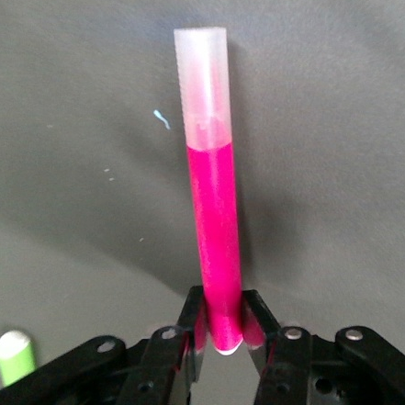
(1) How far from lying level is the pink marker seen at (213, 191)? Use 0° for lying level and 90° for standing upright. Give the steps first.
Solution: Ends: upper (200, 28); lower (226, 354)
Axis, lower to upper (right, down, forward): [-0.09, -0.90, -0.42]
Up: [-0.26, 0.47, -0.85]
Result: 3 degrees.
